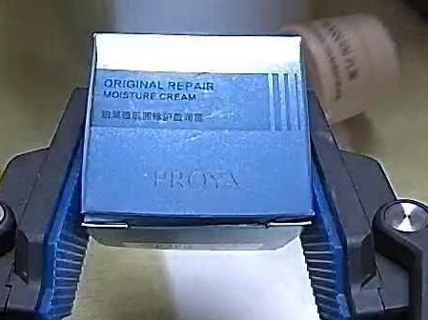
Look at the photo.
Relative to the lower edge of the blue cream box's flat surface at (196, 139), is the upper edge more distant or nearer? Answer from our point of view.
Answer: more distant
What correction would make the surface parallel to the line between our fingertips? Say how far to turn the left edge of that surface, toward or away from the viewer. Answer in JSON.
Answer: {"turn": "away", "degrees": 1}
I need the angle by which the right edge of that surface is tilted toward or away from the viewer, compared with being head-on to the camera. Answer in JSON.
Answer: {"direction": "away", "degrees": 2}
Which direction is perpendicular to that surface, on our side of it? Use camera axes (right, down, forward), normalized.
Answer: (0.07, -0.19, -0.98)
